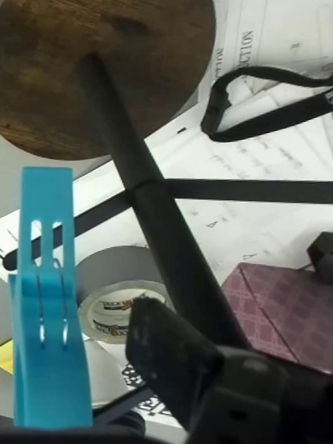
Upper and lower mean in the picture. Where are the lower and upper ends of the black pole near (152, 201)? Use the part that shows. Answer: (226, 354) and (83, 58)
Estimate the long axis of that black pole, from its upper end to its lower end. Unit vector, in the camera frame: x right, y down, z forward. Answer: [0.28, 0.64, -0.72]
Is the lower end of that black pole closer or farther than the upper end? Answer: closer
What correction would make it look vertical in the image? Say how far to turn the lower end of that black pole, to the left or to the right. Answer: turn it 26° to the left
